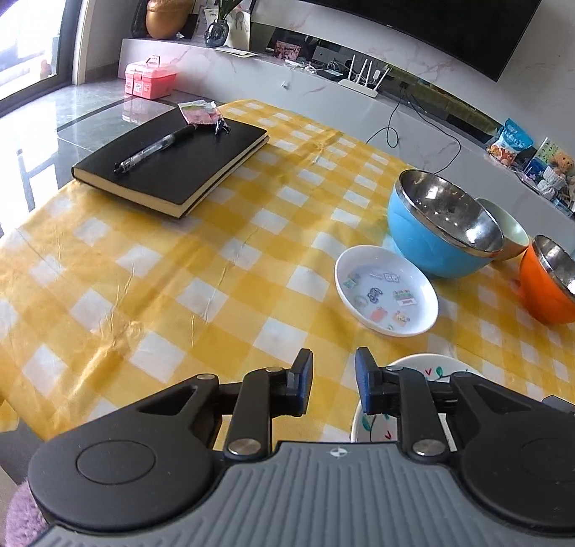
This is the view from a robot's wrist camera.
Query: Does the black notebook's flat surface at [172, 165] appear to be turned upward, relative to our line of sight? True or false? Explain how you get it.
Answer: Normal (right, down, forward): x=0.26, y=-0.65, z=-0.71
Result: True
